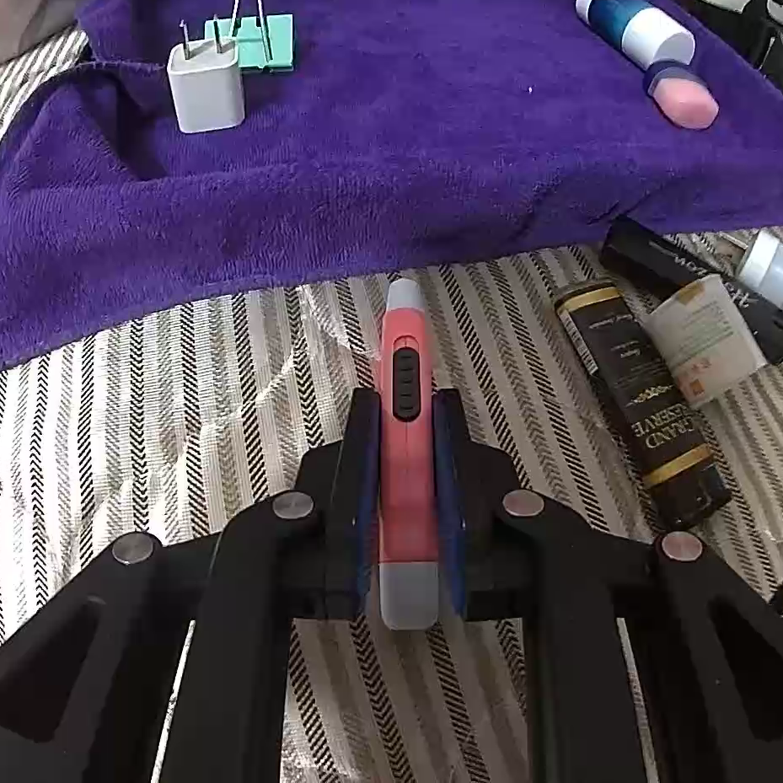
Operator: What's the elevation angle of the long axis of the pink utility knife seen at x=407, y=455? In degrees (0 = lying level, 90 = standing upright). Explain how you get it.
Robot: Ends: lower x=410, y=629; upper x=404, y=278
Axis, upper to lower (right, down, forward): (0.00, 0.93, -0.36)
Up: (0.07, -0.39, -0.92)
Result: 2°
